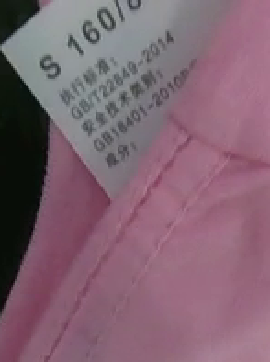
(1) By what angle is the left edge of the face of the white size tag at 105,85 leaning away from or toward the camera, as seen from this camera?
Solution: 4 deg toward the camera
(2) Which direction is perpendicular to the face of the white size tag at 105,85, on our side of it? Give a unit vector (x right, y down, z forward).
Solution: x=0.10, y=0.22, z=-0.97
